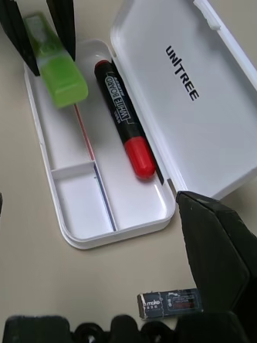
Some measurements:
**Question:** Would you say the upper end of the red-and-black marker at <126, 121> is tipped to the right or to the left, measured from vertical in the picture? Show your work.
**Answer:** Ends: upper <101, 61>; lower <150, 178>
Result: Left

